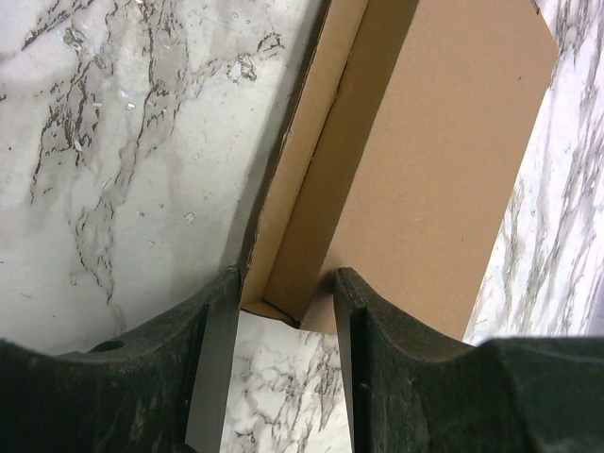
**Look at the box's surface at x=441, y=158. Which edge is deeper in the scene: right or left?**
Right

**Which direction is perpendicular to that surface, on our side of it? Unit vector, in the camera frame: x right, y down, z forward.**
x=0.58, y=0.19, z=-0.79

